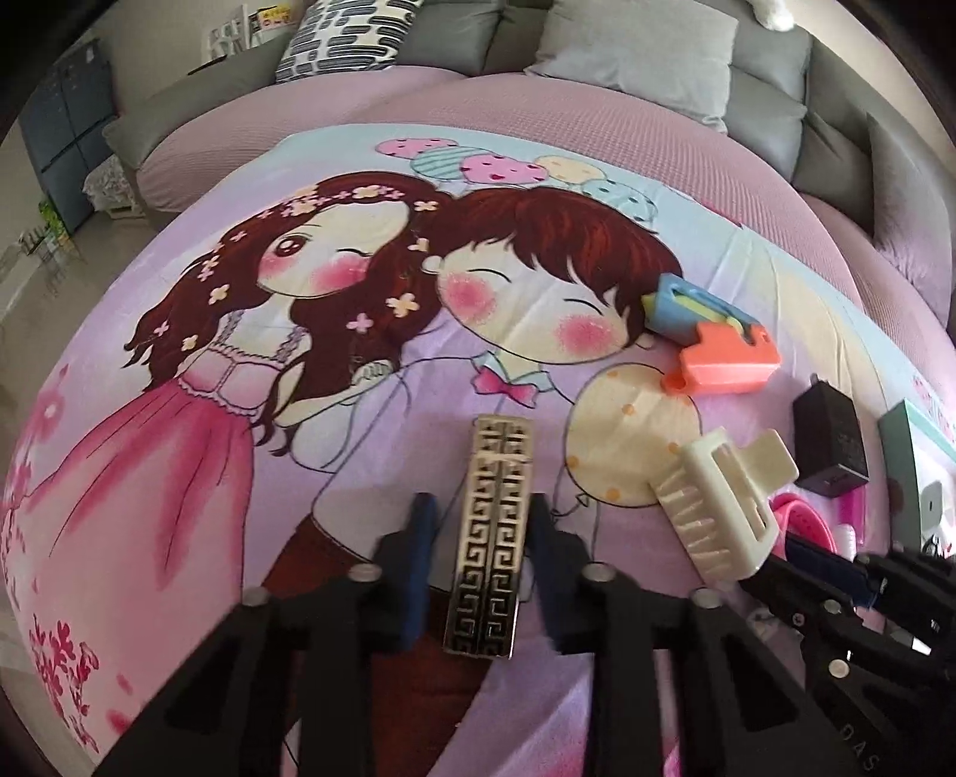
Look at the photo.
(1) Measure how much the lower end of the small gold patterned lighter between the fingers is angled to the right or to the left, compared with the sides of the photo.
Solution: 6 degrees to the left.
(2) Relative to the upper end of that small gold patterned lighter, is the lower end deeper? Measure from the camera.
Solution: No.
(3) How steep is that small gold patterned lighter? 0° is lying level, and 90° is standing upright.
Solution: 1 degree.
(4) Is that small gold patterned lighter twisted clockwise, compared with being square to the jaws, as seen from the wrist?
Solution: Yes.
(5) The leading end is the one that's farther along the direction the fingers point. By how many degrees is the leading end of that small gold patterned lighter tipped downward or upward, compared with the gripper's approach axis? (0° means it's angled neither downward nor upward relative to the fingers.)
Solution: 47 degrees upward.
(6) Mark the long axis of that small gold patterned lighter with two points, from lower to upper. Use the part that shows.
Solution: (x=479, y=656) and (x=503, y=415)
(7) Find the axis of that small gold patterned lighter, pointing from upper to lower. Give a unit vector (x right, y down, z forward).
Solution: x=-0.10, y=0.85, z=-0.52
